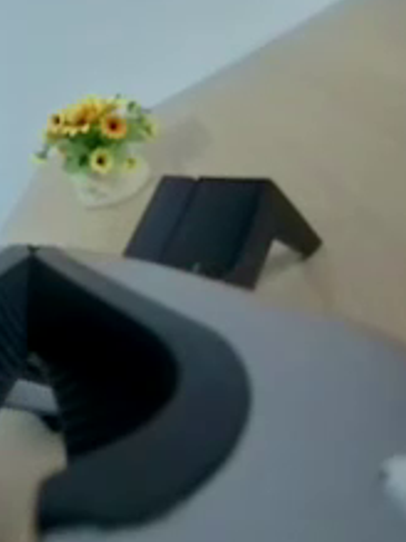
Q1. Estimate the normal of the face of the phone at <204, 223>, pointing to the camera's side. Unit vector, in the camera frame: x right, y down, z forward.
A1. [-0.50, -0.33, -0.80]

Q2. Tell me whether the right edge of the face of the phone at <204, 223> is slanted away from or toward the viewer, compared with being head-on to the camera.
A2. Toward the viewer.

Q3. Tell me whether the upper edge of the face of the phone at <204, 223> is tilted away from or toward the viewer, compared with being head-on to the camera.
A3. Away from the viewer.

